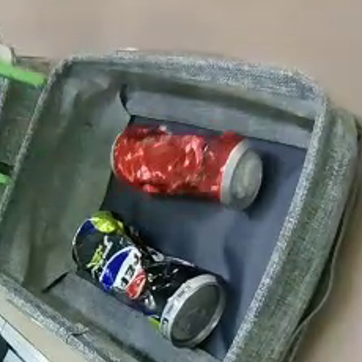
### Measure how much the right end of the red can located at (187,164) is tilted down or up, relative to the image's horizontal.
down by 9 deg

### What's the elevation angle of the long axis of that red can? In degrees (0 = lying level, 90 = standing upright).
4 deg

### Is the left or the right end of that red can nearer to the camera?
the right end

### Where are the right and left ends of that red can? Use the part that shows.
(262,177) and (113,154)

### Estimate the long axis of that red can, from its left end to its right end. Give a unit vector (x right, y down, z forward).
(0.79, 0.13, -0.59)

